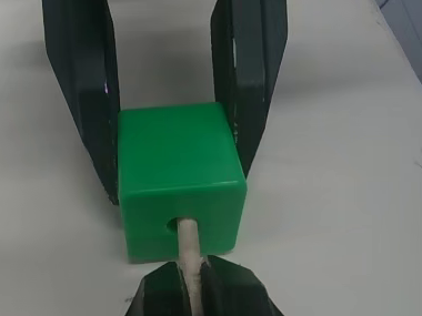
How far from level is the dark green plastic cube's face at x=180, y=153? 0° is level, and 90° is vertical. 8 deg
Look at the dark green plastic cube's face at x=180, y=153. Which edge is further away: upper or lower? Upper
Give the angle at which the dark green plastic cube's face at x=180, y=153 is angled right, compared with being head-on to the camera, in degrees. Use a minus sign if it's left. 1
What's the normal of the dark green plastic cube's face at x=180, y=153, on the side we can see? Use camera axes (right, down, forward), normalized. x=0.07, y=-0.71, z=-0.70
